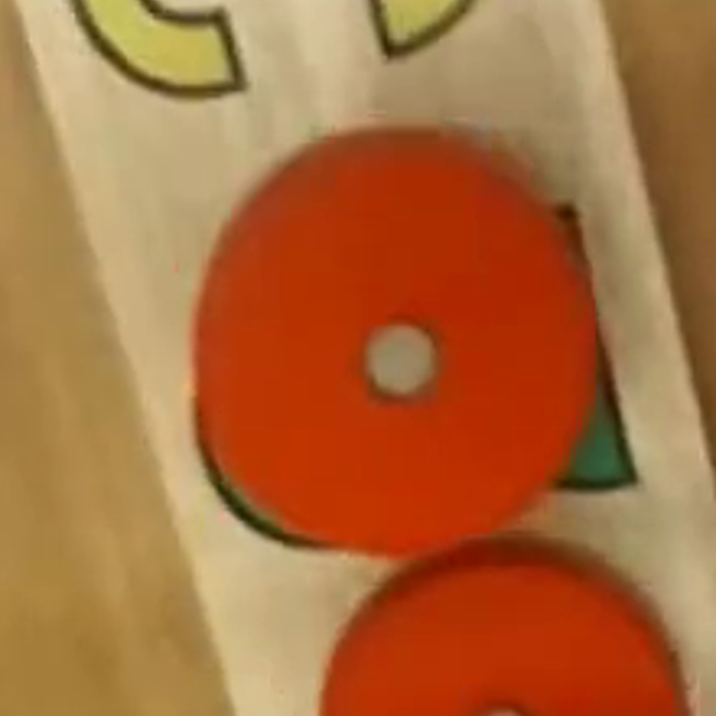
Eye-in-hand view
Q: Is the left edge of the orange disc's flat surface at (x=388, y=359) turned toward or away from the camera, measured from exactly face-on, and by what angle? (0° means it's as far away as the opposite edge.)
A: 0°
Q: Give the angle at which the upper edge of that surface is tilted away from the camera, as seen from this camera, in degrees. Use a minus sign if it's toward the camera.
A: -8
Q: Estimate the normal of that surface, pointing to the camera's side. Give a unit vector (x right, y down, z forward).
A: [0.00, 0.13, -0.99]
